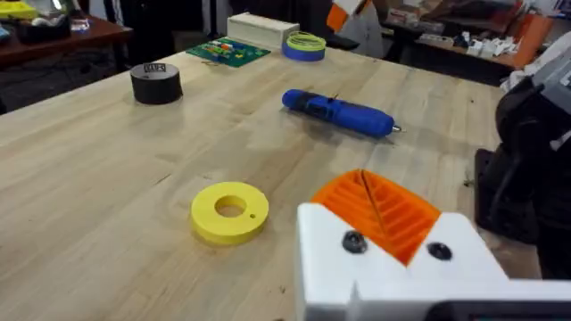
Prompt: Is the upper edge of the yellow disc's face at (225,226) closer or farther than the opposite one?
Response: Farther.

